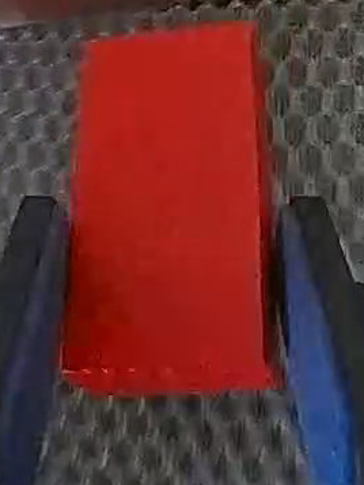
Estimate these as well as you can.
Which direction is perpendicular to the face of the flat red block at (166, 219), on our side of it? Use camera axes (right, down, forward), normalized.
x=-0.19, y=-0.38, z=-0.91
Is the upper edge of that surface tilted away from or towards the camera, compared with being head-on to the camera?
Away from the camera.
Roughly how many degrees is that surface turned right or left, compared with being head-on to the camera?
13° left.
